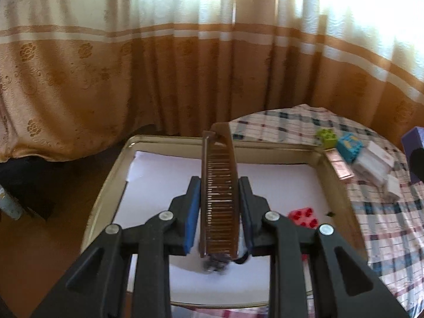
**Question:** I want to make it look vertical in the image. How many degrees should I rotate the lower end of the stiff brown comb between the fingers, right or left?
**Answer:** Turn it left by 2°

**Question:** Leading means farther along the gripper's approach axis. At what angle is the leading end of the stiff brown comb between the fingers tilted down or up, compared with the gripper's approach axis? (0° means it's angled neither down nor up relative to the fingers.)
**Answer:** Up by 40°

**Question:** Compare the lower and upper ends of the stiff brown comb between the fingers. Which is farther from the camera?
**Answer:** Upper

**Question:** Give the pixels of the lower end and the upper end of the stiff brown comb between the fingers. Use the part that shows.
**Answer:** (222, 260) and (217, 122)

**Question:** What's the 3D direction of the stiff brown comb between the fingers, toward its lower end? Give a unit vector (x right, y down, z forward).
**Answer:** [0.02, 0.89, -0.46]

